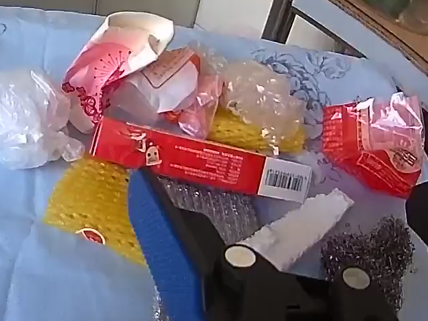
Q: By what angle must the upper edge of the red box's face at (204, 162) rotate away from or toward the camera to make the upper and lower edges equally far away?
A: 0 degrees.
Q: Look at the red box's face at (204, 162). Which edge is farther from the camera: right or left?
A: Right.
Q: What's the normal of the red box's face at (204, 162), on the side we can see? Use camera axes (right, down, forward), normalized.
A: [0.24, -0.01, -0.97]
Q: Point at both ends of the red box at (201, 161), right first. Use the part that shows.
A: (308, 186) and (94, 134)
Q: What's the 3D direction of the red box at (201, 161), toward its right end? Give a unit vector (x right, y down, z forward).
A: [0.94, 0.24, 0.22]
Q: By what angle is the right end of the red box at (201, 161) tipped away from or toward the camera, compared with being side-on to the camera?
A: Away by 12 degrees.
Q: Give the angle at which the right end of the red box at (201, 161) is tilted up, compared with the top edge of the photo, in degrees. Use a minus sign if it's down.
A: -14
